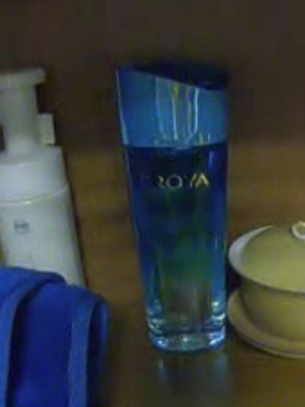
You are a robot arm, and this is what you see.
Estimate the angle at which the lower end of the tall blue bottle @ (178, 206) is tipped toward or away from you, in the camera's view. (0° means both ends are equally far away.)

27° away

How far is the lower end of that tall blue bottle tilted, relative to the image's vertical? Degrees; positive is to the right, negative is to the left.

4

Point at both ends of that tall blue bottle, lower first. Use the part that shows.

(189, 350) and (171, 63)

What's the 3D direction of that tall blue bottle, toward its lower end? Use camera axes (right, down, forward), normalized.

[0.08, 0.91, 0.40]

